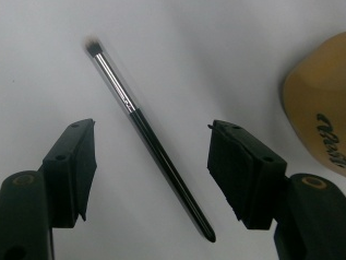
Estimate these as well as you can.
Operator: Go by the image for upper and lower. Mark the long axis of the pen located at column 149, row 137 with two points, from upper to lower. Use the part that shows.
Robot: column 89, row 40 and column 214, row 241
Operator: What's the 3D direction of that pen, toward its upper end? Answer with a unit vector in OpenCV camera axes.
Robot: x=-0.51, y=-0.84, z=-0.18
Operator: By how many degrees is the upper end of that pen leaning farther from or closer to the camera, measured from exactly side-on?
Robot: 11 degrees closer to the camera.
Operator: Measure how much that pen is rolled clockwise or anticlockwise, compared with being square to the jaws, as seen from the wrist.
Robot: 33 degrees anticlockwise.
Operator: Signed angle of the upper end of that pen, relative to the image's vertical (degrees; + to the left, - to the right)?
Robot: 32
